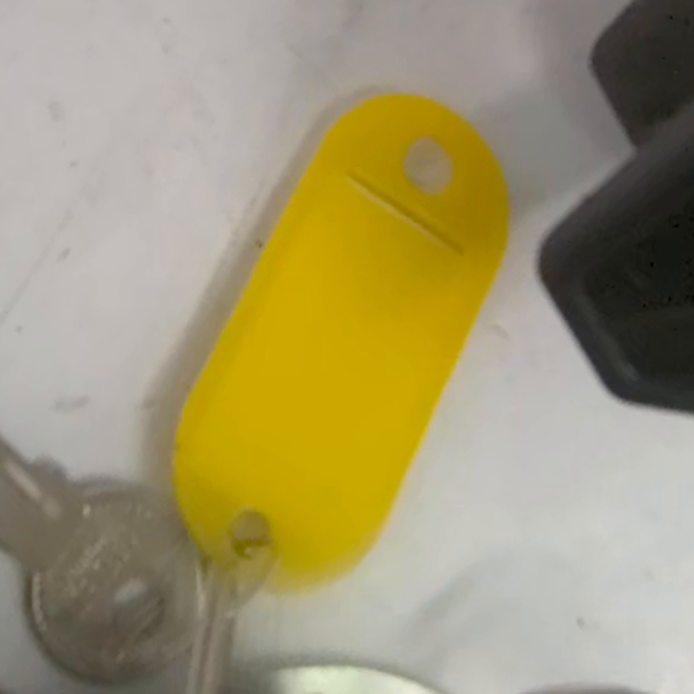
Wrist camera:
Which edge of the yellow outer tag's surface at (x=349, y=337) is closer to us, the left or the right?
The left edge

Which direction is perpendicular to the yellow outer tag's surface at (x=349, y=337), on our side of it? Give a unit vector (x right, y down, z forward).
(0.27, -0.04, -0.96)

